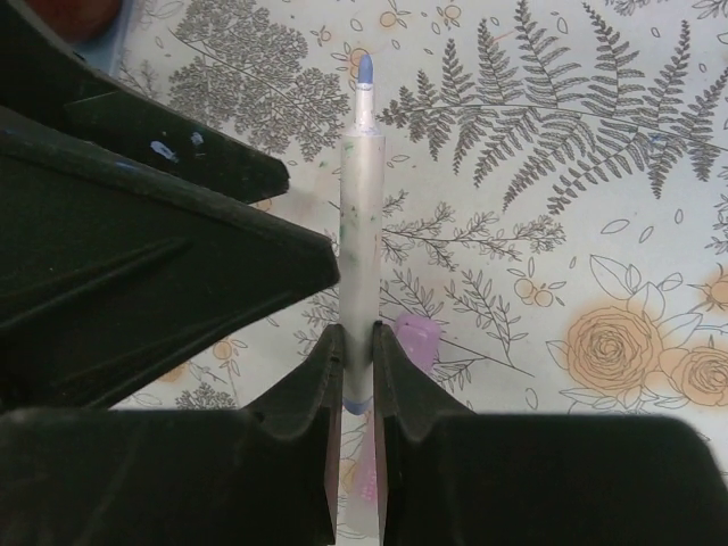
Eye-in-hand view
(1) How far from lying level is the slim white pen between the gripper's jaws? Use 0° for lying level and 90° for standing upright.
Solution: 15 degrees.
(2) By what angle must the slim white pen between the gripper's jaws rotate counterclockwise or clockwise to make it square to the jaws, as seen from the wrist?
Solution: Turn it 2 degrees counterclockwise.
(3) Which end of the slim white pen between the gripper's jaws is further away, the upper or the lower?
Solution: Lower.
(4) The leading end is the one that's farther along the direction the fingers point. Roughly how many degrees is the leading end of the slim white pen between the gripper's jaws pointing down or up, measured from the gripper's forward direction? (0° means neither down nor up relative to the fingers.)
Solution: 58 degrees up.
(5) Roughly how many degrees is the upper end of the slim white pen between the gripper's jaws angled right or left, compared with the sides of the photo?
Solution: 2 degrees right.
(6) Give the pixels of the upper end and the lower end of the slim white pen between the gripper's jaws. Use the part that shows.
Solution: column 366, row 55 and column 355, row 414
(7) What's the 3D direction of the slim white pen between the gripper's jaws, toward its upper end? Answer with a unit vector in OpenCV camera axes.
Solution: [0.03, -0.96, -0.29]
